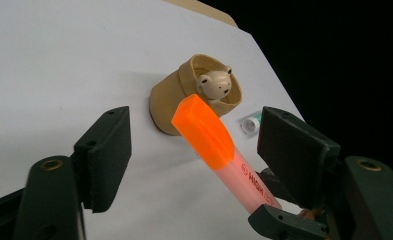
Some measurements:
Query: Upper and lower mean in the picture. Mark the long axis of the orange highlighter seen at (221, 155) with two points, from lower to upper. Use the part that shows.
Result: (269, 217) and (180, 101)
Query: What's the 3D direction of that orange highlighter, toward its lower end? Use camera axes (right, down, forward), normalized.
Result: [0.55, 0.72, 0.42]
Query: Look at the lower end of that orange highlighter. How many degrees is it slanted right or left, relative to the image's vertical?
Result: 38° right.
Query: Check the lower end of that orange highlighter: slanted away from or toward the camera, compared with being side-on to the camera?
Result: Away.
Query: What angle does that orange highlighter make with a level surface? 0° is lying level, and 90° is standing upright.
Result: 15°.
